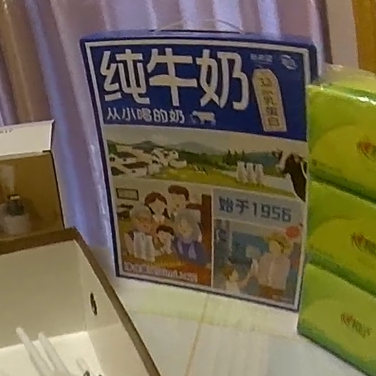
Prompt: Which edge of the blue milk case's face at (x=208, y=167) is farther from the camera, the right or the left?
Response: the left edge

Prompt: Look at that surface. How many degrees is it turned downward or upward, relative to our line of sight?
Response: 18 degrees downward

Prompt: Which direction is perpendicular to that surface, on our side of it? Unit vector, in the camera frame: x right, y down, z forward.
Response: x=-0.23, y=0.35, z=-0.91

